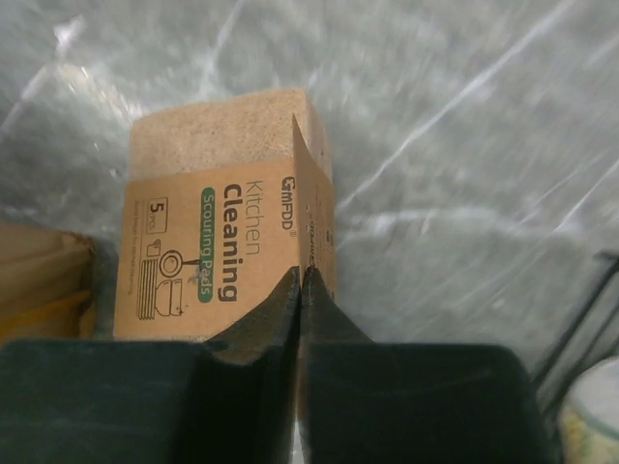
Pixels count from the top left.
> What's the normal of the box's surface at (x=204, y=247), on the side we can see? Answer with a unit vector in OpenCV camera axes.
x=-0.31, y=-0.16, z=-0.94
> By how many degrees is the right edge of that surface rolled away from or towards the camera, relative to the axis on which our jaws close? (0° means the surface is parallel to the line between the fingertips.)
16 deg towards
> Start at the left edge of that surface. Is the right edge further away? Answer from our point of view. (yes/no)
no
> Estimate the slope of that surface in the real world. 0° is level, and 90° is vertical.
25 deg
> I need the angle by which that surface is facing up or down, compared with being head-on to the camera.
8 deg up
